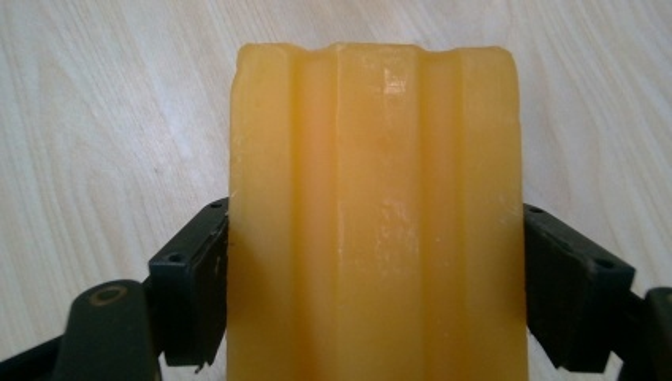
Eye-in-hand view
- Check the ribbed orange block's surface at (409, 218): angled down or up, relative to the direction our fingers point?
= up
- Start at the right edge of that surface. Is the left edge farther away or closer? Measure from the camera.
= closer
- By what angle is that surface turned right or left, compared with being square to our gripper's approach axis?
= right by 5 degrees
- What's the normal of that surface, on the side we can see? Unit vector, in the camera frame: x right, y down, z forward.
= x=0.09, y=-0.05, z=-0.99
